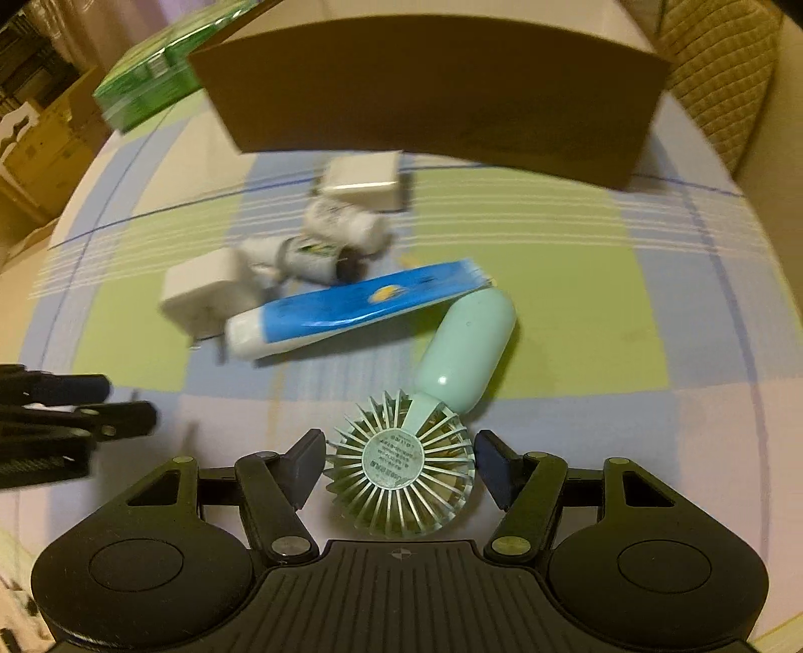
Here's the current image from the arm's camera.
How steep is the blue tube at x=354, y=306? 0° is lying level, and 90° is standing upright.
0°
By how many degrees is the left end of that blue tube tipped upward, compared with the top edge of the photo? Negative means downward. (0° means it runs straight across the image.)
-17
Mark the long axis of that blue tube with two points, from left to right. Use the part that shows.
x=224, y=348 and x=486, y=269
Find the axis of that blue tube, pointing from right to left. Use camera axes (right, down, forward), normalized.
[-0.96, 0.28, 0.01]
